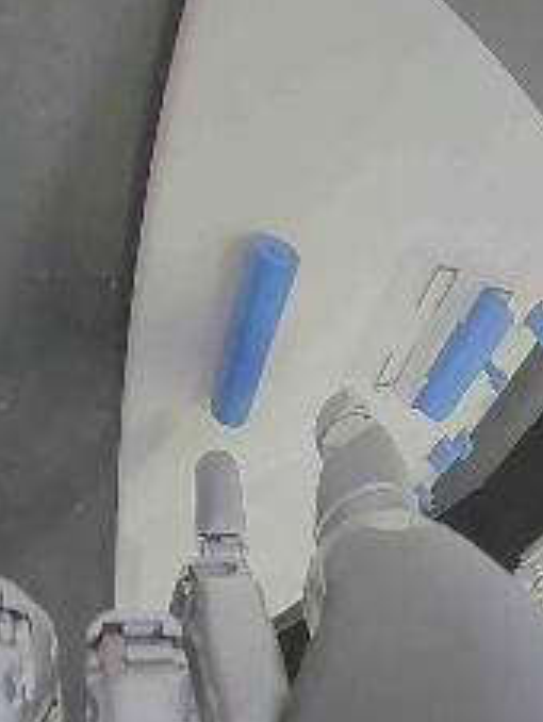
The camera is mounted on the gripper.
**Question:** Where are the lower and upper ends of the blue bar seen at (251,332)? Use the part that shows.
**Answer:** (226,424) and (279,240)

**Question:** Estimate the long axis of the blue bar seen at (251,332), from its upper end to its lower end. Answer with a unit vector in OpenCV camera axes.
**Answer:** [-0.32, 0.78, 0.53]

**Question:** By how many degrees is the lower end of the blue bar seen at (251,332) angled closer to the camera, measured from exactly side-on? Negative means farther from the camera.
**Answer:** -31

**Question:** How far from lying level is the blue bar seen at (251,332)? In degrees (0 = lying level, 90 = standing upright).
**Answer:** 1°.

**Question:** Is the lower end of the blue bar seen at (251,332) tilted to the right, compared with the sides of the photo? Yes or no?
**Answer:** No.

